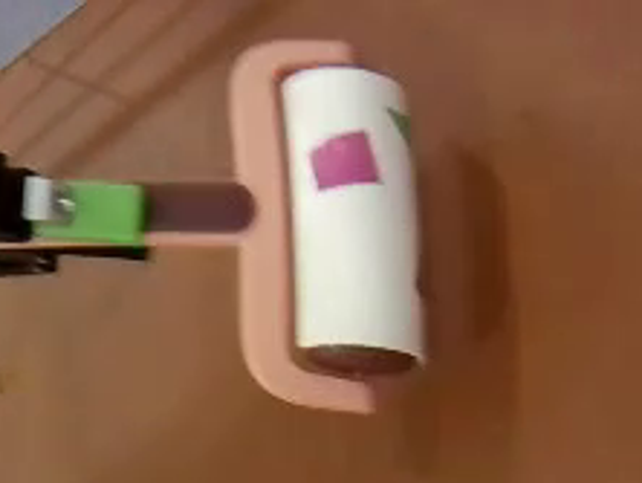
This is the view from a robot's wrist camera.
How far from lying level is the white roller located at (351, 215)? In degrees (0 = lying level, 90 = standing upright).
0 degrees.
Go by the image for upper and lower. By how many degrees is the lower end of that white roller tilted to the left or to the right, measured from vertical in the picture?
2 degrees right.
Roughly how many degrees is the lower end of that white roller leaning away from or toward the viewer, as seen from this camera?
16 degrees toward.
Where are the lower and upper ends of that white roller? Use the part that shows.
(353, 365) and (340, 67)
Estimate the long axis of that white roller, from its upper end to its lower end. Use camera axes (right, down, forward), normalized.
[-0.02, 0.97, -0.25]
